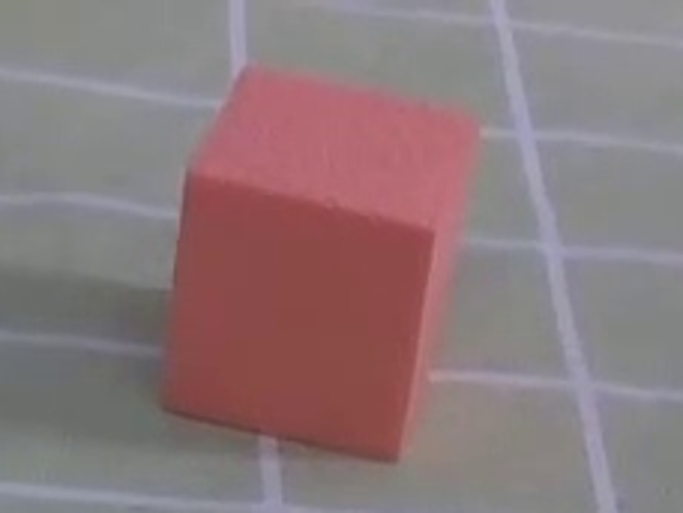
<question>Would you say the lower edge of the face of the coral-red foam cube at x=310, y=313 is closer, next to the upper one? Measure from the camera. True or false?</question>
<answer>false</answer>
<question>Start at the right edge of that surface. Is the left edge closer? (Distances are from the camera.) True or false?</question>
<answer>false</answer>
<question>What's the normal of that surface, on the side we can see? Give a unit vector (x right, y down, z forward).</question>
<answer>x=-0.17, y=0.45, z=-0.88</answer>
